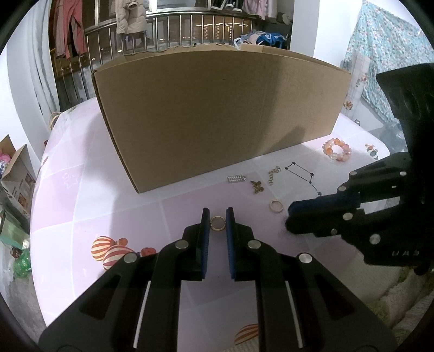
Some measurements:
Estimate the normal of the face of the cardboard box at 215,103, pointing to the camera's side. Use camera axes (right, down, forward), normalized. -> x=0.40, y=0.71, z=-0.58
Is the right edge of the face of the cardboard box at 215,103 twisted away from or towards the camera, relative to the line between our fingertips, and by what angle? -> Away from the camera by 24 degrees
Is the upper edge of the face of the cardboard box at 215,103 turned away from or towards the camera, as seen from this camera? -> Towards the camera
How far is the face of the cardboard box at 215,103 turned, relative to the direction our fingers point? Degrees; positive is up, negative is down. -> -34
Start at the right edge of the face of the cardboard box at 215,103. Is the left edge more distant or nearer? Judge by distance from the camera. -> Nearer
